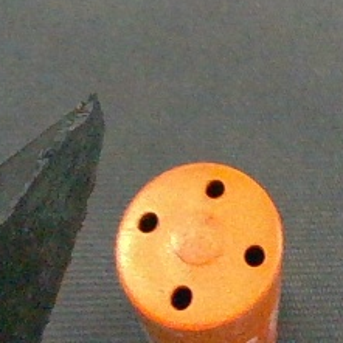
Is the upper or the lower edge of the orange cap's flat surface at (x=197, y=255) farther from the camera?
the upper edge
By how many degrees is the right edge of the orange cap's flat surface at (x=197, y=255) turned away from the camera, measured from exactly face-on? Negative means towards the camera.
-4
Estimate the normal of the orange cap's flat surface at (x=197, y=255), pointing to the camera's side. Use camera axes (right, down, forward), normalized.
[-0.09, -0.46, -0.89]
